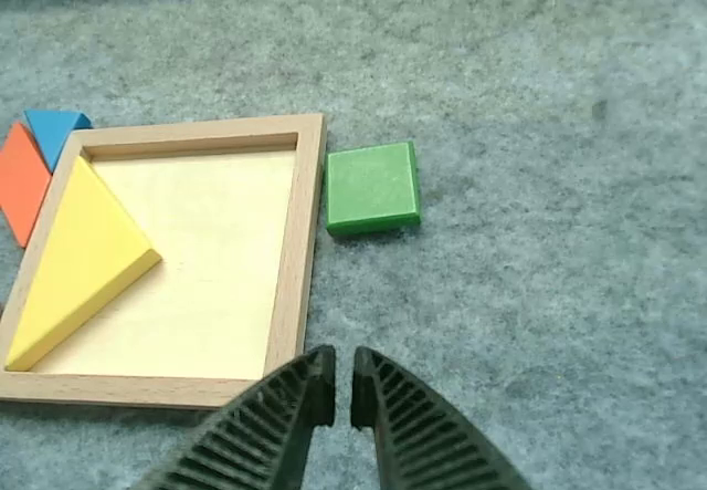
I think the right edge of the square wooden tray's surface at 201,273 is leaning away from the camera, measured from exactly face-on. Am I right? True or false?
false
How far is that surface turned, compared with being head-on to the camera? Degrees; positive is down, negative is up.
-27
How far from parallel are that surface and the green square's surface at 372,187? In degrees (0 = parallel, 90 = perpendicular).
1 deg
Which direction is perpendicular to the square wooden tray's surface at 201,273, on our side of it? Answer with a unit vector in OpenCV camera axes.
(-0.19, -0.45, -0.87)
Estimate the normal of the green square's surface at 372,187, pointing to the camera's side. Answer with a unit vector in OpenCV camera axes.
(-0.21, -0.44, -0.87)
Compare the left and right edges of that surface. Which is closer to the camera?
the right edge
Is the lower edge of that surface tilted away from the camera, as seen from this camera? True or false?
false
